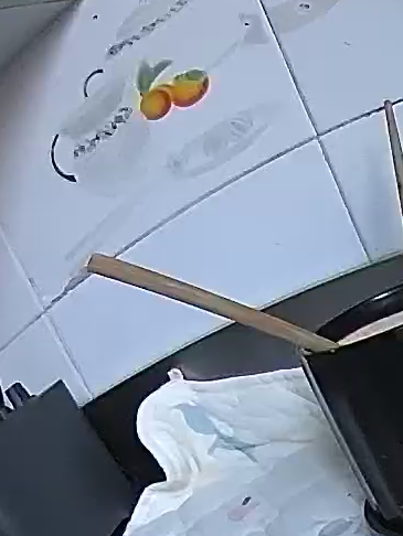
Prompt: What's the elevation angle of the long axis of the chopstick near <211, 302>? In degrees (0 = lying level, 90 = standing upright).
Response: 48°

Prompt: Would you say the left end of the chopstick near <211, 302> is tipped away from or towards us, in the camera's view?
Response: Towards

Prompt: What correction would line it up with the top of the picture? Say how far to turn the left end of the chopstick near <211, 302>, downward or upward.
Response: Turn it down by 20°

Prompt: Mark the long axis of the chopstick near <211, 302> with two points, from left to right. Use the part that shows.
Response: <86, 260> and <335, 352>

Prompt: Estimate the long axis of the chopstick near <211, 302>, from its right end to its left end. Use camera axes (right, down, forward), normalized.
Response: [-0.85, -0.39, -0.36]

